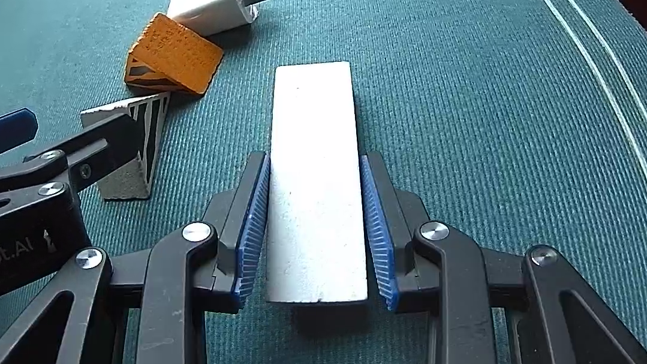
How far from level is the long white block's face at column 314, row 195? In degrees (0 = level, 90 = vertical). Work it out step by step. Normal (right, down, forward): (-0.10, -0.39, -0.92)
Up: (-0.20, -0.38, -0.90)
Result: 6 degrees.
